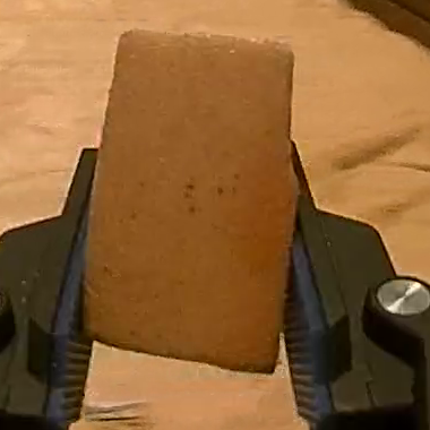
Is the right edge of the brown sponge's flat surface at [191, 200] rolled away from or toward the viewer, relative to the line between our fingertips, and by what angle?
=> toward by 3 degrees
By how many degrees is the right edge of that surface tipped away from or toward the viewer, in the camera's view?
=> toward by 2 degrees
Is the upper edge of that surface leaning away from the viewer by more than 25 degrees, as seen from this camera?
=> no
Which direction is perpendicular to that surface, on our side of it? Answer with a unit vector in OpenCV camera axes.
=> x=0.00, y=-0.25, z=-0.97
